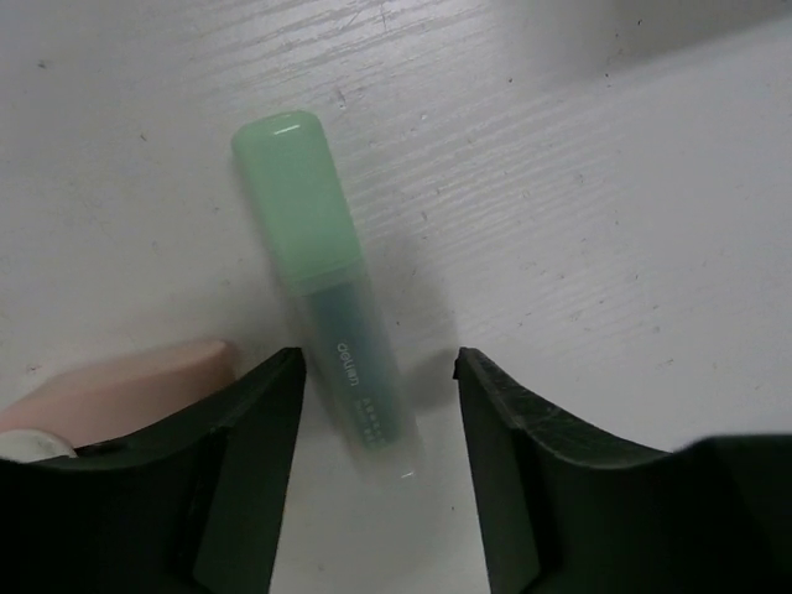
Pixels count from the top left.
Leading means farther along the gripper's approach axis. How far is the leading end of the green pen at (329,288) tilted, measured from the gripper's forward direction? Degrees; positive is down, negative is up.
-53
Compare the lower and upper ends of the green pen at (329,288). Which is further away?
the lower end
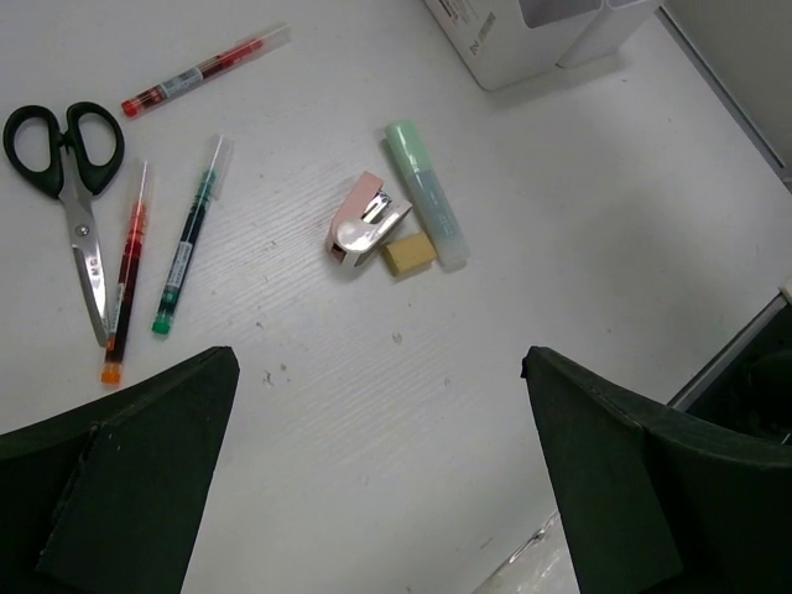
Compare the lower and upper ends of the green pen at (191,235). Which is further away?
the upper end
